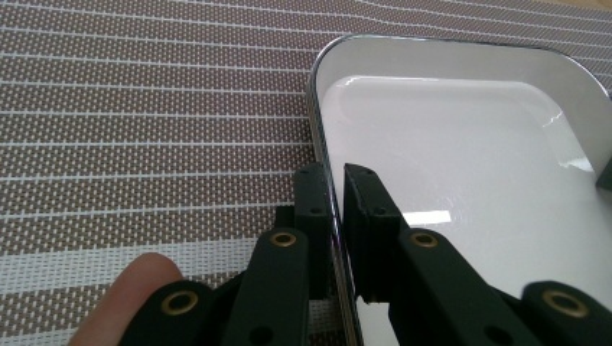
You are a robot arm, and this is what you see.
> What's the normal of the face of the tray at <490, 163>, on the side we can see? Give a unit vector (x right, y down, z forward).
x=0.21, y=-0.34, z=-0.92
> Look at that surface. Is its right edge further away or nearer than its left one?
further away
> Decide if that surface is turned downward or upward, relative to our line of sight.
upward
